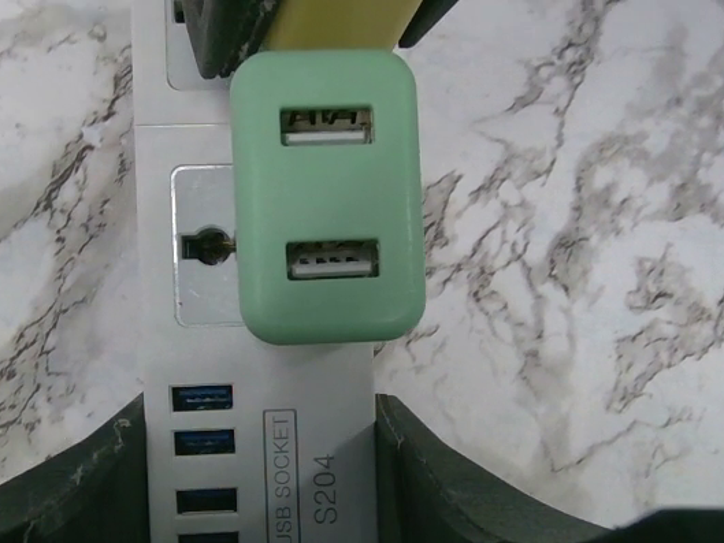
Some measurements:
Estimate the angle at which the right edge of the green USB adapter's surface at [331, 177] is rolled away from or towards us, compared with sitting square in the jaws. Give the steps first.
Normal (right, down, forward): (0.16, -0.26, -0.95)
Line between the fingertips: (0.99, 0.01, 0.11)
Result: Away from us by 3°.
